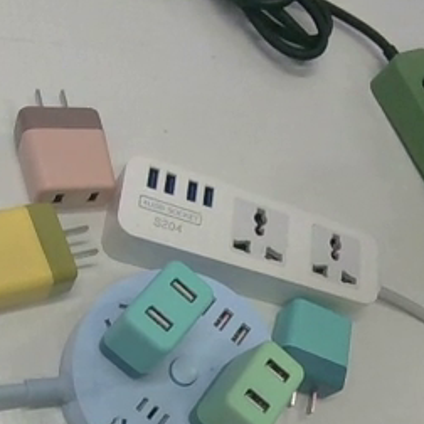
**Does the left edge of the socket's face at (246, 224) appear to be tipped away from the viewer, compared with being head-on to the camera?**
No.

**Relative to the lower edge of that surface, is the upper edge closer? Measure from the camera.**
No.

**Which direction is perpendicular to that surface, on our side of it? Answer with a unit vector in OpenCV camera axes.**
x=0.38, y=-0.46, z=-0.81

